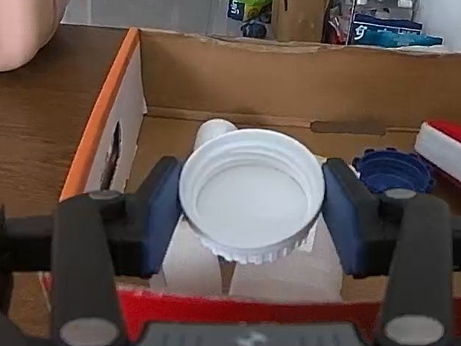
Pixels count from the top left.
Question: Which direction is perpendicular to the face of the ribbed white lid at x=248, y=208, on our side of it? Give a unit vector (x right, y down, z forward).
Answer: (-0.01, -0.60, -0.80)

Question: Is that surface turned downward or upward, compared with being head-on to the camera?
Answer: Up.

